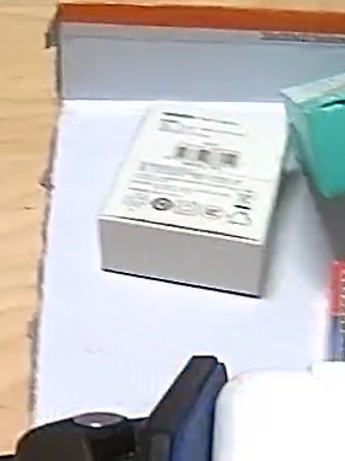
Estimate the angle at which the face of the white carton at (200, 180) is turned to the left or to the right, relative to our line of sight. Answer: right by 3 deg
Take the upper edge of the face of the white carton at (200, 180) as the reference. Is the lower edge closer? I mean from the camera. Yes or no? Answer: yes
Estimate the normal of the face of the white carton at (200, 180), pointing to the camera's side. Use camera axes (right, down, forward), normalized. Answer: x=0.01, y=-0.76, z=-0.65
